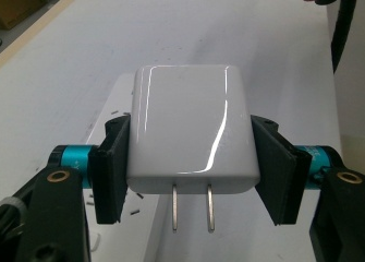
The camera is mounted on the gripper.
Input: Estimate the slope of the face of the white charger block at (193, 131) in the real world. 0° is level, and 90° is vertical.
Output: 13 degrees
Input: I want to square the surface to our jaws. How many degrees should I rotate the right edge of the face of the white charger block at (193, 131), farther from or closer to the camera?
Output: Turn it 1 degree farther from the camera
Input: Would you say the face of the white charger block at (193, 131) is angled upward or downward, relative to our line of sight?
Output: Up
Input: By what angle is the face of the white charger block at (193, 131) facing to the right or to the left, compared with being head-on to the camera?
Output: 5 degrees right
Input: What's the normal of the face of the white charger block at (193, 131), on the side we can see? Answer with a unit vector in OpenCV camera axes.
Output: x=0.04, y=-0.47, z=-0.88
